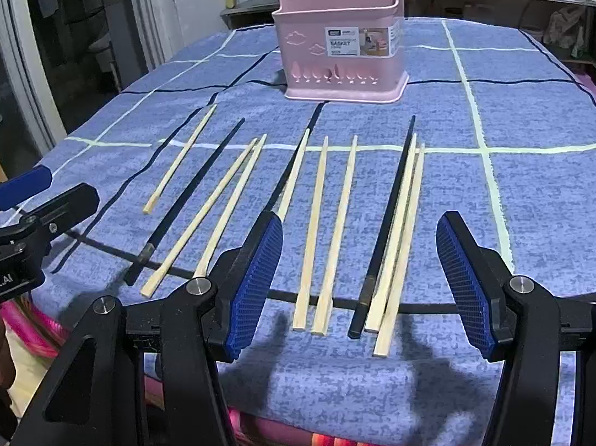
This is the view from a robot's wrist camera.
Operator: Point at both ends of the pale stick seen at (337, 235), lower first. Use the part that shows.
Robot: (318, 334) and (356, 136)
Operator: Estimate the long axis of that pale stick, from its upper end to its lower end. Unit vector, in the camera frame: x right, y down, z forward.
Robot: x=-0.23, y=0.72, z=-0.65
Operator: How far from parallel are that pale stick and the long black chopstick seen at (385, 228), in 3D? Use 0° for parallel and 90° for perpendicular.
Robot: 9 degrees
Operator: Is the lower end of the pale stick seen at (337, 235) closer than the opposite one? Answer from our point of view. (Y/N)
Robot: Y
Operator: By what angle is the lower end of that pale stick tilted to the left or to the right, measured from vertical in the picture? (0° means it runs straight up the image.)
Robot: To the left by 11 degrees
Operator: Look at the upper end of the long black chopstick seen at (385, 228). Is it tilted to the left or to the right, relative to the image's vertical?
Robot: To the right
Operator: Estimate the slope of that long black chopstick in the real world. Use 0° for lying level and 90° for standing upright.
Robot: 0 degrees
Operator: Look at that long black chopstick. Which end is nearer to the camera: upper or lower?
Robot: The lower end
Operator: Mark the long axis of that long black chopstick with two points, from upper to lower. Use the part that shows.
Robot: (414, 115) and (352, 339)
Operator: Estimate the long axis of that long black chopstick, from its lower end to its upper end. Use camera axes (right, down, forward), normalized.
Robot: x=0.38, y=-0.71, z=0.60
